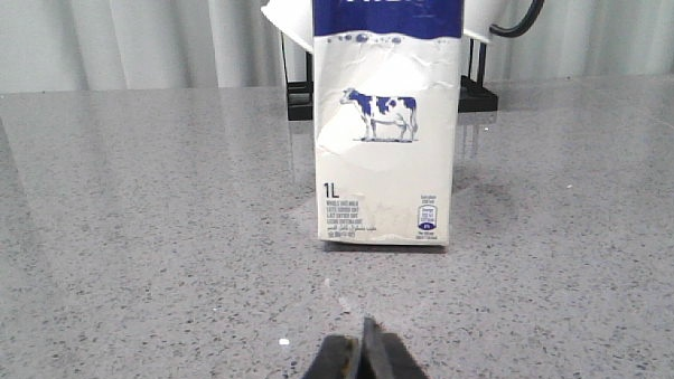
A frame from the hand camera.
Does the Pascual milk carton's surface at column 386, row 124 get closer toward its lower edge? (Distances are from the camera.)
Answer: no
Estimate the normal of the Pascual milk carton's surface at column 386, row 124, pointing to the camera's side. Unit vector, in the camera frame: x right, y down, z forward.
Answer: [-0.13, 0.32, -0.94]
